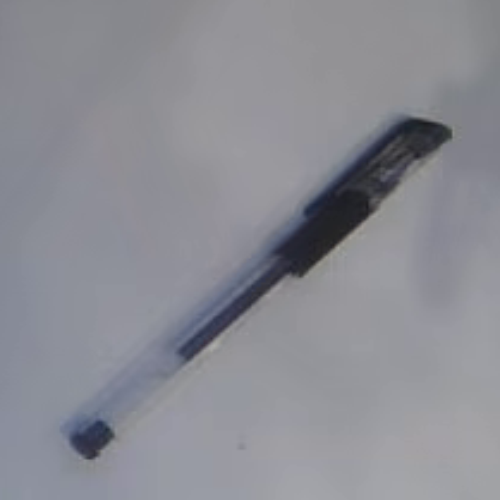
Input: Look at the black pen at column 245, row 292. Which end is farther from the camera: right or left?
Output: The right end
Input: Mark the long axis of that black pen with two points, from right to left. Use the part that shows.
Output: column 441, row 121 and column 70, row 444
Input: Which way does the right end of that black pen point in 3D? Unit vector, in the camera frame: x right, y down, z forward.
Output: [0.64, -0.60, 0.48]
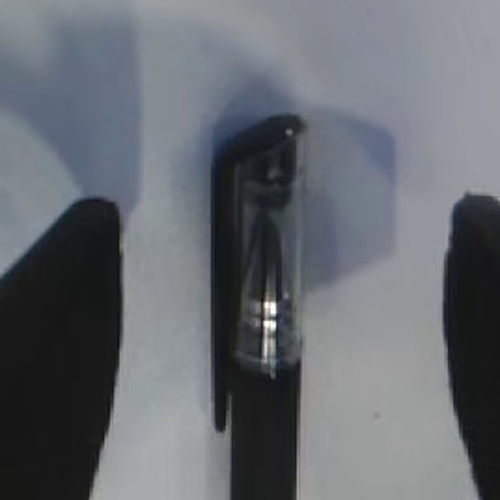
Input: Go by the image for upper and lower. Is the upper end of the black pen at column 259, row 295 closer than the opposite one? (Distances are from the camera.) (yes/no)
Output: Yes
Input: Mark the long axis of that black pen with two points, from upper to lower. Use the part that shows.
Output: column 257, row 116 and column 262, row 499
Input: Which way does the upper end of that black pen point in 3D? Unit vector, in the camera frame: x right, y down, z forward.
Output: [-0.02, -0.89, -0.46]
